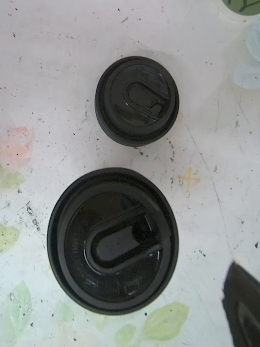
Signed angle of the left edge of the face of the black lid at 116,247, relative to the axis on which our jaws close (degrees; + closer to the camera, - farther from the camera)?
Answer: -6
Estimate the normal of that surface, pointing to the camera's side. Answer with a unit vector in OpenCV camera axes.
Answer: (0.03, 0.05, -1.00)
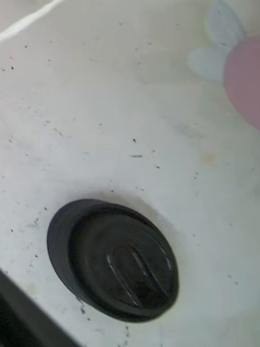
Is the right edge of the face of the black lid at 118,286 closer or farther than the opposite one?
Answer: farther
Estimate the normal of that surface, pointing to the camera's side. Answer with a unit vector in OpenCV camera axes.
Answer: (0.54, -0.03, -0.84)
